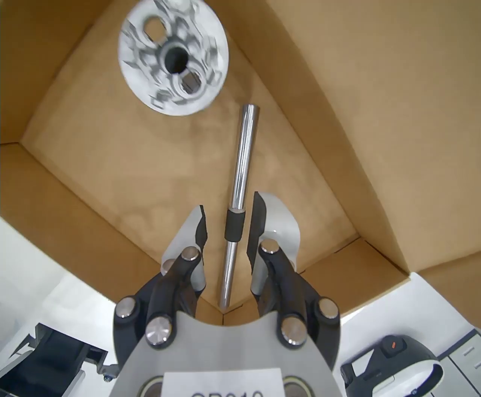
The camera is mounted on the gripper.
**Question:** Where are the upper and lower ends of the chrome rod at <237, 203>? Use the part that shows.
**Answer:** <251, 104> and <222, 310>

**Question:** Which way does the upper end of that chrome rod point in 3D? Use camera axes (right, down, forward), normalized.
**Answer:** [0.13, -0.92, -0.37]

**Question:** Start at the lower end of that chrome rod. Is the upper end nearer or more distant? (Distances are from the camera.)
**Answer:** nearer

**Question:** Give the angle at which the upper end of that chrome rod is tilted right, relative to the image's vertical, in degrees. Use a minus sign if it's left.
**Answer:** 8

